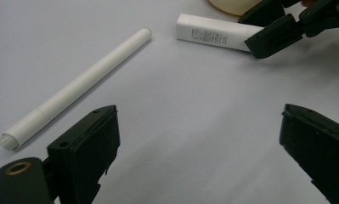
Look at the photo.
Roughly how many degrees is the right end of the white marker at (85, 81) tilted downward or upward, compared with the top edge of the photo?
Upward by 38 degrees.
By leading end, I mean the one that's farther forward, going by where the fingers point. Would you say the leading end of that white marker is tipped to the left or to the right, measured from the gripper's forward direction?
To the right.
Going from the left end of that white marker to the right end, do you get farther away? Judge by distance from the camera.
Yes.
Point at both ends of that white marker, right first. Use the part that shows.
(150, 29) and (1, 147)
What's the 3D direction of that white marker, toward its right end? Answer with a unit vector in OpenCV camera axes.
(0.58, -0.69, 0.44)
